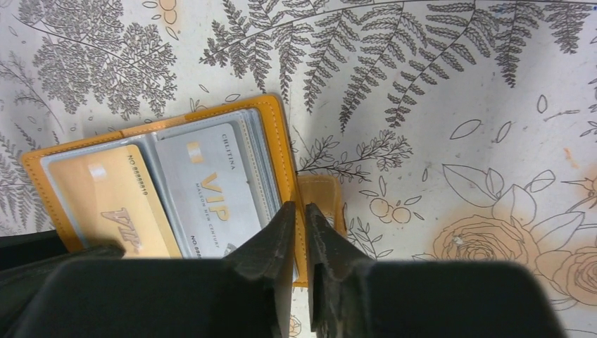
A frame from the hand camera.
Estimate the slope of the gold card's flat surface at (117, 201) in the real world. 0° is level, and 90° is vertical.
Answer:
16 degrees
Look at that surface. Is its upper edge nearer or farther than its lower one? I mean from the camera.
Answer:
nearer
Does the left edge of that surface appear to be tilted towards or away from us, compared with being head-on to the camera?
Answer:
away from us
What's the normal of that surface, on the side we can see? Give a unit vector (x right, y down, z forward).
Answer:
(-0.10, 0.31, -0.95)
